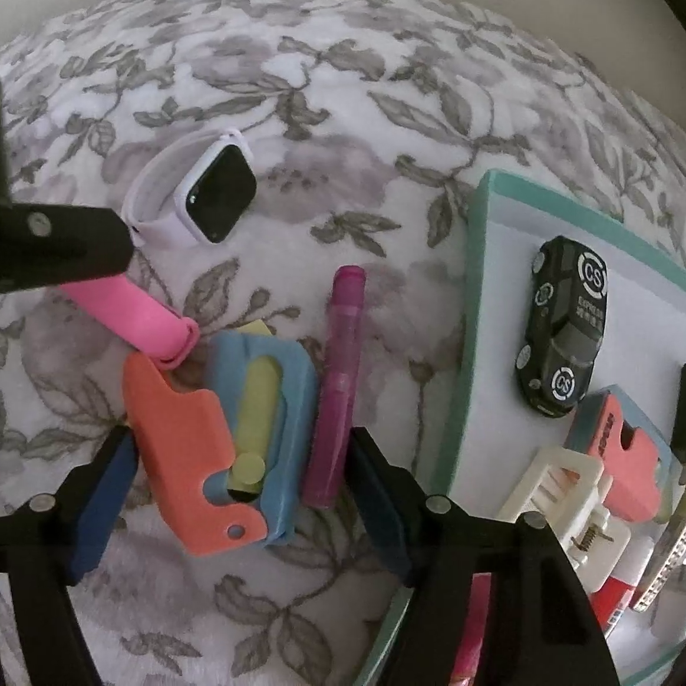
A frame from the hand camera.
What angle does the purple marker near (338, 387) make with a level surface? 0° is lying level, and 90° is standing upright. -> 5 degrees
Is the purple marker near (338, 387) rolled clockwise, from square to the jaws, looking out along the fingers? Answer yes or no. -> yes
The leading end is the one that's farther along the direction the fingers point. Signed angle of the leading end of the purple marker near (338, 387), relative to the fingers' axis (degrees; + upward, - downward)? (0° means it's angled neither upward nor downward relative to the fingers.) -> 57
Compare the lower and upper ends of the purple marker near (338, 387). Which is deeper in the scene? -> the upper end
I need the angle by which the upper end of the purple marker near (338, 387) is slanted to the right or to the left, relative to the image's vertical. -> to the right by 7 degrees
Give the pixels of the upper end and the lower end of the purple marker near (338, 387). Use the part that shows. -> (349, 265) and (318, 507)
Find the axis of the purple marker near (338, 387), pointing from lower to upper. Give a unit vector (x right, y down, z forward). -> x=0.10, y=-0.94, z=0.33
